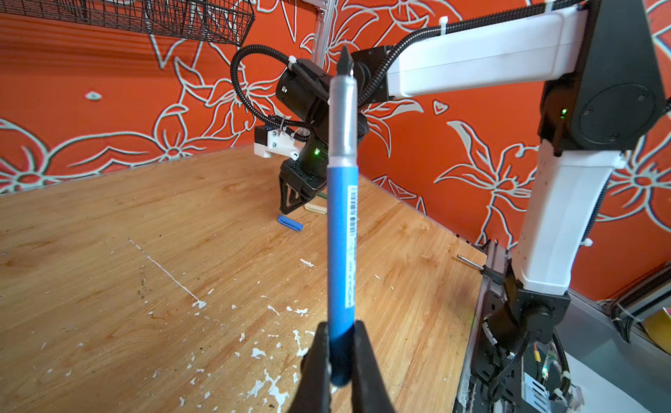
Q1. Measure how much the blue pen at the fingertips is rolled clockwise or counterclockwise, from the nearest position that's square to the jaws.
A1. clockwise by 1 deg

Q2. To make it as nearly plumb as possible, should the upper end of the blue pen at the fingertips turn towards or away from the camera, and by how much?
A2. turn it towards the camera by 27 deg

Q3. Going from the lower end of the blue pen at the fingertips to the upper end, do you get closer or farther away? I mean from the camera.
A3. closer

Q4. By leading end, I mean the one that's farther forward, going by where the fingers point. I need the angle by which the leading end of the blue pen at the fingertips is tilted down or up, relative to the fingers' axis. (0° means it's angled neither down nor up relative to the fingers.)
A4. up by 69 deg

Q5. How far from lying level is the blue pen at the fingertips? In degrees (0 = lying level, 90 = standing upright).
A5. 57 deg

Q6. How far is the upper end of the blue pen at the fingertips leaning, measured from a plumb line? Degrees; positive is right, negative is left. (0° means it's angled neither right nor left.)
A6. -21

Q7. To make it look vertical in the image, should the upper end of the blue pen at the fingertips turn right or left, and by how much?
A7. turn it left by 1 deg

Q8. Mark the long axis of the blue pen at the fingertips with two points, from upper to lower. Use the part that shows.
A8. column 344, row 46 and column 340, row 385

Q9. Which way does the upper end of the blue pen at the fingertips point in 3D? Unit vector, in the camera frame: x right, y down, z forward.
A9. x=0.01, y=-0.99, z=-0.12

